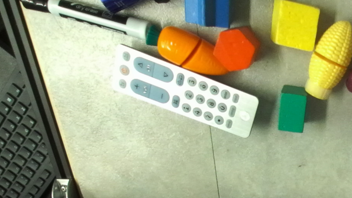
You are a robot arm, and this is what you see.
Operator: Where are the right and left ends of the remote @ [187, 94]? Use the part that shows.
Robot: [254, 120] and [111, 64]
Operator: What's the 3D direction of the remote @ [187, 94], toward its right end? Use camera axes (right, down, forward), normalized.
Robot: [0.90, 0.33, -0.26]
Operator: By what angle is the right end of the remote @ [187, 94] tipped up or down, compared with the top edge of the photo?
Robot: Down by 22 degrees
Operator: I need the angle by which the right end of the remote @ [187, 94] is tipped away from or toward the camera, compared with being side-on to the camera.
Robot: Toward by 15 degrees
